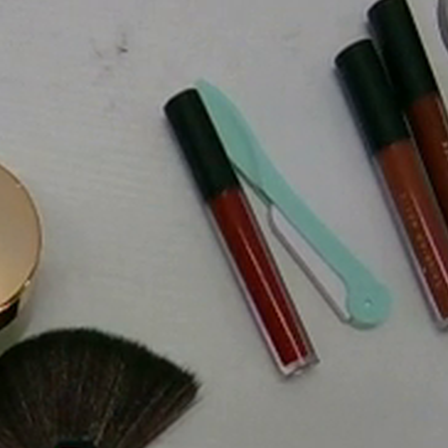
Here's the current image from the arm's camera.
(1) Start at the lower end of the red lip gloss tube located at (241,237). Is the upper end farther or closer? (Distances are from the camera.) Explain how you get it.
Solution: Ends: upper (178,95); lower (301,370)
Axis, lower to upper (right, down, forward): [-0.42, -0.86, 0.27]
Result: Farther.
